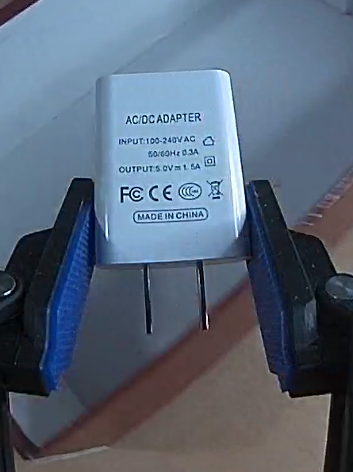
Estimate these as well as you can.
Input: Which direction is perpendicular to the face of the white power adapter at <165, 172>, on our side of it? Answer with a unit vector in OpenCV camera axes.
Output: x=-0.01, y=-0.21, z=-0.98
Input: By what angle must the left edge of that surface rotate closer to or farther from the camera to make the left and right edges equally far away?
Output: Turn it closer to the camera by 2 deg
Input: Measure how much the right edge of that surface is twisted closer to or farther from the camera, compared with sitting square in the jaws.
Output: Closer to the camera by 2 deg
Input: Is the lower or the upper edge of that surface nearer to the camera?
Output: The lower edge
